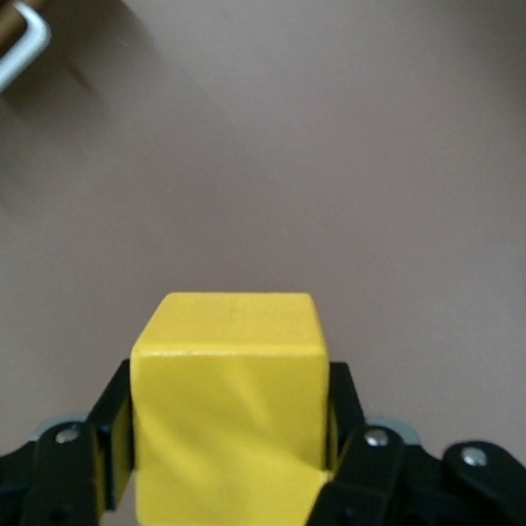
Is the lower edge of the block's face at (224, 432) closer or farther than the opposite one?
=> Farther
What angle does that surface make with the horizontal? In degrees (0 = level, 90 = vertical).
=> 3°
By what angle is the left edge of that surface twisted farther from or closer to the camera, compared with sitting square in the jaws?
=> Closer to the camera by 1°
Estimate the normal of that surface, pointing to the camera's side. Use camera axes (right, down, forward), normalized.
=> [0.00, 0.20, -0.98]
